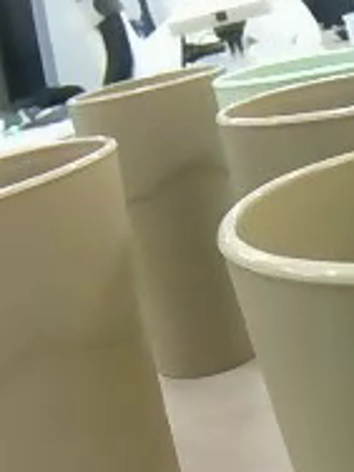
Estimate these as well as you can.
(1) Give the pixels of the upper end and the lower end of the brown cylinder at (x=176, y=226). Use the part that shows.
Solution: (x=157, y=74) and (x=201, y=377)
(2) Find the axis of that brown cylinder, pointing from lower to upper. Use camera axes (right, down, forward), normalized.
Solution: (-0.15, -0.93, -0.34)
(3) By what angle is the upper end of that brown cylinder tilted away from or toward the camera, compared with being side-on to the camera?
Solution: 20° toward the camera
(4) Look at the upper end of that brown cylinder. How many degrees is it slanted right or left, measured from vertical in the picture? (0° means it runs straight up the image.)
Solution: 8° left
